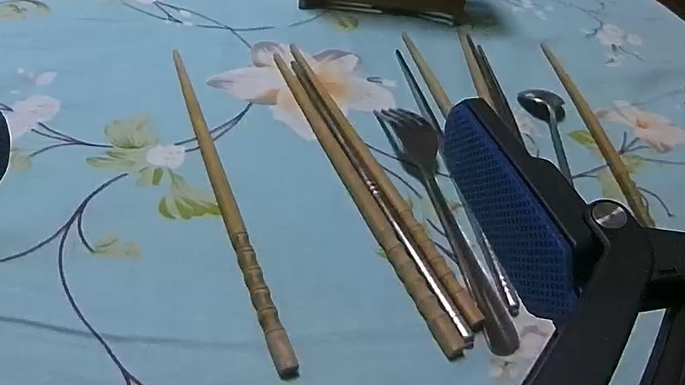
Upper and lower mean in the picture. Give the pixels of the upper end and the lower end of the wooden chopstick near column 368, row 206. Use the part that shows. column 274, row 53 and column 459, row 356
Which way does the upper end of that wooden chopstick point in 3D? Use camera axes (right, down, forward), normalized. x=-0.40, y=-0.69, z=0.60
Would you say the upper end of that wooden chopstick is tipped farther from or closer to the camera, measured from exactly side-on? Farther from the camera.
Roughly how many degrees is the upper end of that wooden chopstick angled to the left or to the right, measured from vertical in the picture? To the left by 31°.
